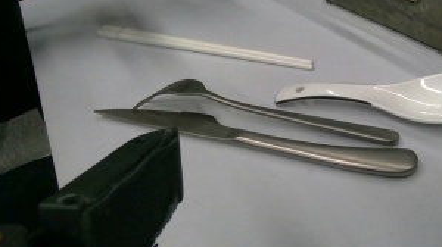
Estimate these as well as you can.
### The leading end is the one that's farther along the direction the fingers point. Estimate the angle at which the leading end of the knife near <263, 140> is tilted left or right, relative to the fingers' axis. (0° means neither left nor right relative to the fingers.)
left by 67 degrees

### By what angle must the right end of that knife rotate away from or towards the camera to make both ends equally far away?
turn it away from the camera by 34 degrees

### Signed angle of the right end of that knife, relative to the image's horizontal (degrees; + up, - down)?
-12

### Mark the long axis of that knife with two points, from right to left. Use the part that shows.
<416, 173> and <96, 104>

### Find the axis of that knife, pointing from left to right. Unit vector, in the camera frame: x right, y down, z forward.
[0.80, 0.17, -0.57]

